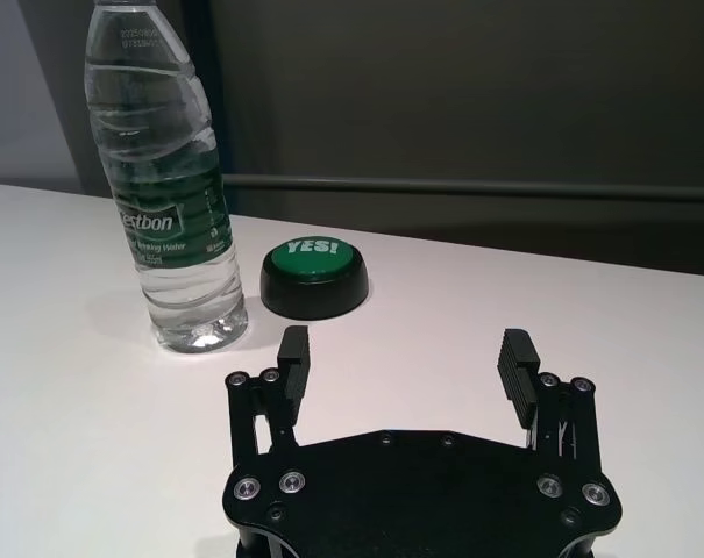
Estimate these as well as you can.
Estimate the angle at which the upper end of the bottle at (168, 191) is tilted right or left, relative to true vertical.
0°
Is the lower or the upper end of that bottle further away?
The lower end
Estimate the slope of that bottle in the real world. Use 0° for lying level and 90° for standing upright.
88°
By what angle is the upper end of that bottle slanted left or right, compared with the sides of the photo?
Left by 14°
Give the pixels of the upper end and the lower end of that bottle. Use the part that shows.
(121, 0) and (207, 350)
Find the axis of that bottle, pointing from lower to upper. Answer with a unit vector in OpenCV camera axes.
[-0.05, -0.88, -0.48]
